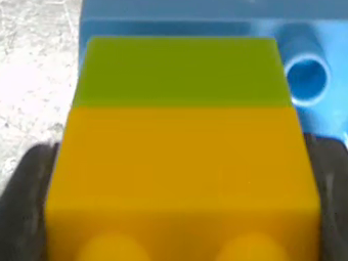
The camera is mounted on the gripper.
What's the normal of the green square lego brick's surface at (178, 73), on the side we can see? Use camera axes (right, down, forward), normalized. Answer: x=0.02, y=-0.80, z=-0.59
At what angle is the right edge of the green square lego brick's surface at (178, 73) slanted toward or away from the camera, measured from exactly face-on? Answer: 3° away from the camera
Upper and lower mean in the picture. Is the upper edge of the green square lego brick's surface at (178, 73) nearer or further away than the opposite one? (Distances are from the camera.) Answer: further away
